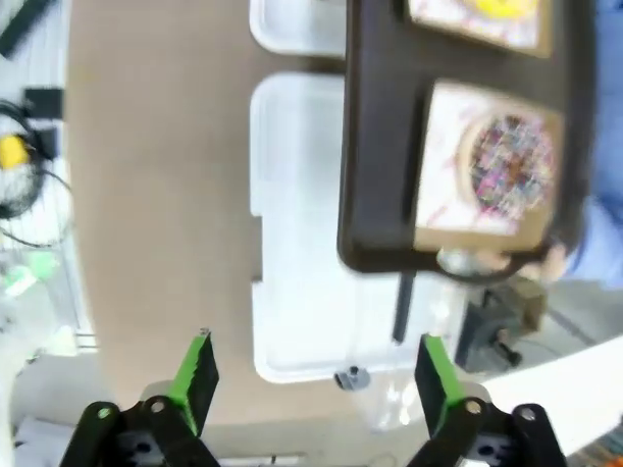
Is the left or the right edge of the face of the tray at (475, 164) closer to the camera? The left edge.
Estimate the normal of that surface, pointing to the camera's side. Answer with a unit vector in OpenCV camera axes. (0.12, 0.27, -0.95)
